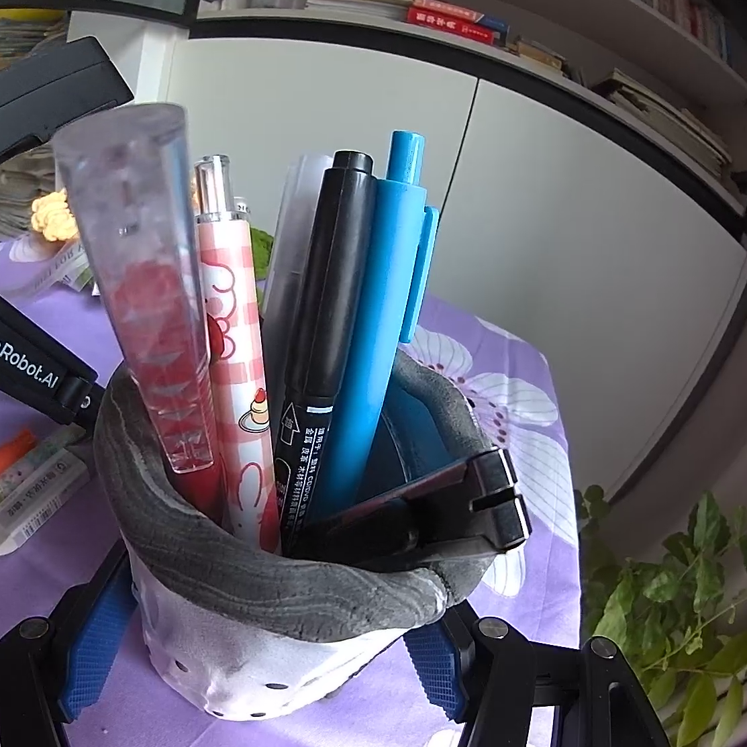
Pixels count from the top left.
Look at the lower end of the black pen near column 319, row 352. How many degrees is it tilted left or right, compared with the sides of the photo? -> Left by 10°
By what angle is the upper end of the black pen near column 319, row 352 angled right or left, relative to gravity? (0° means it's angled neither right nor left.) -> Left by 6°
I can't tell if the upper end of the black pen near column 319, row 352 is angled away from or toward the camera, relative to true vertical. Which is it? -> Away from the camera
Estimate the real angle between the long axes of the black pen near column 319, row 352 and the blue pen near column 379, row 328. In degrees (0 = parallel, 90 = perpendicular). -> 4°
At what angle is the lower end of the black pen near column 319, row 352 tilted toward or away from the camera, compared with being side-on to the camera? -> Away from the camera by 17°
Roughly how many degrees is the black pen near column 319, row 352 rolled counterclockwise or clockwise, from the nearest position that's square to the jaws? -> Clockwise by 8°
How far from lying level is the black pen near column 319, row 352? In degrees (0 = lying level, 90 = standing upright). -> 73°
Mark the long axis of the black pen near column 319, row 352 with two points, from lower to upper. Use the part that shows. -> column 280, row 554 and column 352, row 151
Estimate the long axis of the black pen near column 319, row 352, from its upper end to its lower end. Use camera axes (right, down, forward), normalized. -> [-0.22, 0.94, 0.25]
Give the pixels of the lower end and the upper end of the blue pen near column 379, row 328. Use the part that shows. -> column 327, row 522 and column 415, row 133
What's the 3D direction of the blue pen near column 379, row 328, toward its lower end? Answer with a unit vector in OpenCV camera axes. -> [-0.24, 0.92, 0.31]
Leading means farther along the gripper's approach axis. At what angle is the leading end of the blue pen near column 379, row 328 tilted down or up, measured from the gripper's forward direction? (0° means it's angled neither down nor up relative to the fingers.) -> Down by 75°
